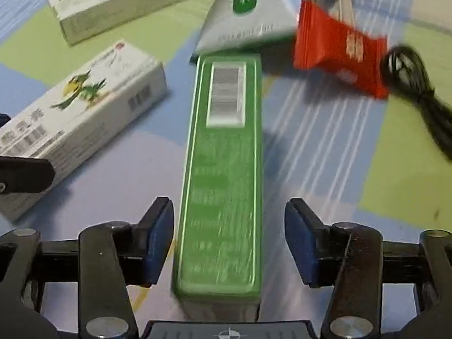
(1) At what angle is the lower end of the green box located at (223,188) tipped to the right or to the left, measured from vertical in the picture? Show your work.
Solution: Ends: lower (218,321); upper (228,53)
Result: Left by 2°.
